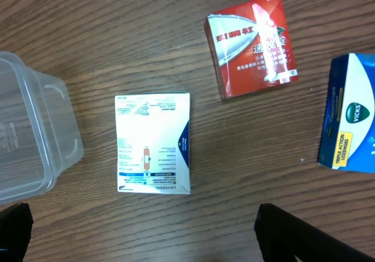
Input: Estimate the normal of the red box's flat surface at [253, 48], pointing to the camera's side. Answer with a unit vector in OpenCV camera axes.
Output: (0.01, 0.09, -1.00)
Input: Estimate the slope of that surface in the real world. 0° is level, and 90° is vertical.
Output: 1°.
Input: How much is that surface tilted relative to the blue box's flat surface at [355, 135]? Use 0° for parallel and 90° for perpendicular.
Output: 1°.
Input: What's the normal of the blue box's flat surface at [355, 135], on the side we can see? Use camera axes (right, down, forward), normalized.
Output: (0.00, 0.10, -1.00)
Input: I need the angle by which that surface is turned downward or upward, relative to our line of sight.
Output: Down by 8°.
